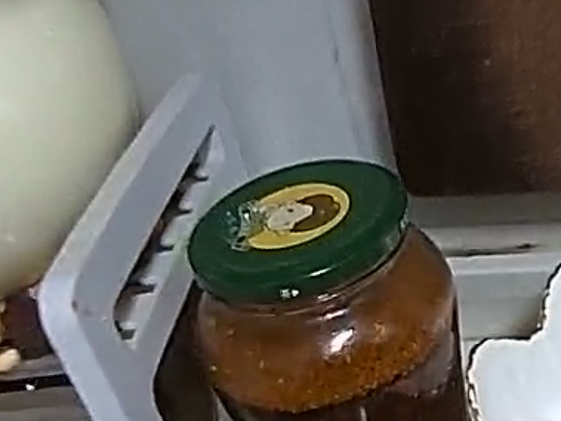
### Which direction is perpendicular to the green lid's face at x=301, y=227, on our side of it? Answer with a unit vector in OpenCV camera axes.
(-0.25, -0.83, -0.49)

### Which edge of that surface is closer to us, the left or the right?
right

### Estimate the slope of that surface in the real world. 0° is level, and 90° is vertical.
1 deg

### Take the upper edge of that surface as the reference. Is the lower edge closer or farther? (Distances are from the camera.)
closer

